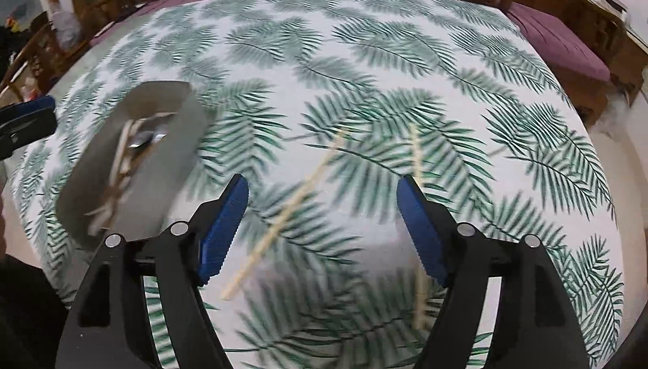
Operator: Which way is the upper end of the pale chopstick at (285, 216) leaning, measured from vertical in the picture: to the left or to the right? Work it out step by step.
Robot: Ends: upper (345, 130); lower (222, 298)
Result: right
